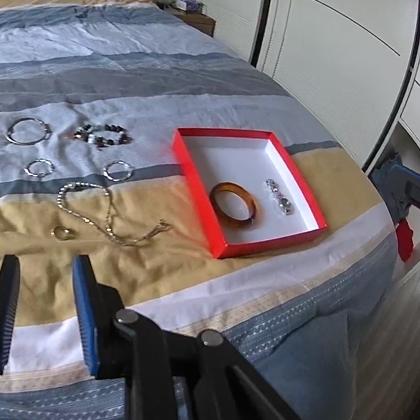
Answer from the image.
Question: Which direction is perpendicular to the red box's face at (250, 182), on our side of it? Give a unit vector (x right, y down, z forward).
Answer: x=0.38, y=-0.59, z=-0.72

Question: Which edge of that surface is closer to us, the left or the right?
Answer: The left edge.

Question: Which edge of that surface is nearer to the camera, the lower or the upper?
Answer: The lower edge.

